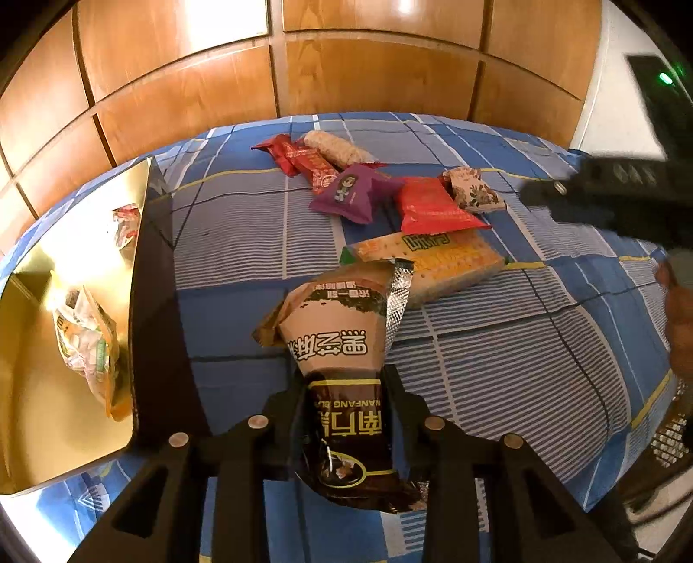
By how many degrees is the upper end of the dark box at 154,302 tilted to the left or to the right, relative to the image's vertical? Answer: To the left by 2 degrees.
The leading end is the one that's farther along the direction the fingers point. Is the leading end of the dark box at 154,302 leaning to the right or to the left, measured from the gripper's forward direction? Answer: To the left.
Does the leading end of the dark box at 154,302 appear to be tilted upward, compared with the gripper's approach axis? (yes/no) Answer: Yes.
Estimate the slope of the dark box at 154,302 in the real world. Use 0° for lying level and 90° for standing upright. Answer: 1 degree.
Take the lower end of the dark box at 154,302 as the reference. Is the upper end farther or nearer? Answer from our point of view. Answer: Farther.
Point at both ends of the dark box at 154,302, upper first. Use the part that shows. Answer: 167,158 and 178,445
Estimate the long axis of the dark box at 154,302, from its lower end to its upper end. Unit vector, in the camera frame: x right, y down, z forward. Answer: (-0.48, -0.68, 0.56)
